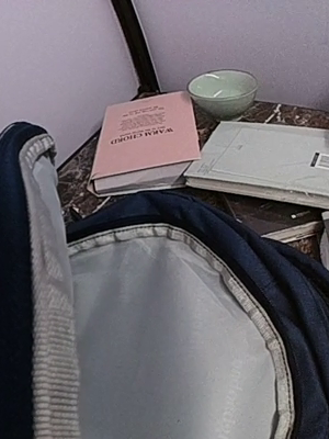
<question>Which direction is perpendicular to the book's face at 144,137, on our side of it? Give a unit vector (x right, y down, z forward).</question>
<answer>x=-0.20, y=-0.71, z=-0.67</answer>
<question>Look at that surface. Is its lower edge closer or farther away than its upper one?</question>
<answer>Closer</answer>
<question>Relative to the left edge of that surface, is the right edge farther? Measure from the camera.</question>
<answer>No</answer>
